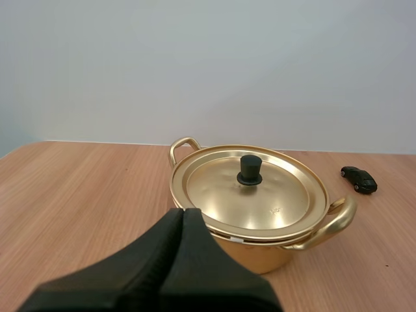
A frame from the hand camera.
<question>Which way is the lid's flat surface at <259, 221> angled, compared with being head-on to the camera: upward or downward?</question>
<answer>Upward.</answer>
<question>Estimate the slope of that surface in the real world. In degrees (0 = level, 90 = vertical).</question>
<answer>1 deg.</answer>
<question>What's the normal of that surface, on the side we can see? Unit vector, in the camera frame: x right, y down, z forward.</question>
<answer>(0.02, -0.88, -0.47)</answer>
